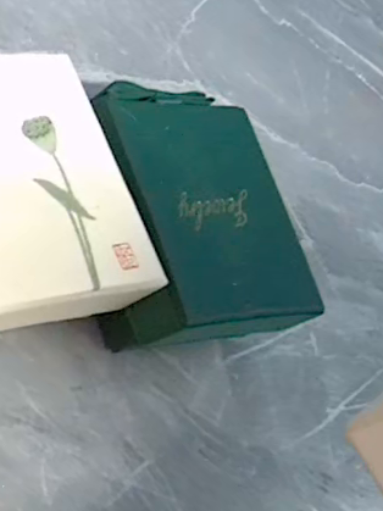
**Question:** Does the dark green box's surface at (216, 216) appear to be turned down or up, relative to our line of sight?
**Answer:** Up.

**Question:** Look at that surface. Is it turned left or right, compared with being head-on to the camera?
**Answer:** Right.

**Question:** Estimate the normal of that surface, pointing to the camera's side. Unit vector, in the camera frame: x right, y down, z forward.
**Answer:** [0.75, -0.40, -0.52]

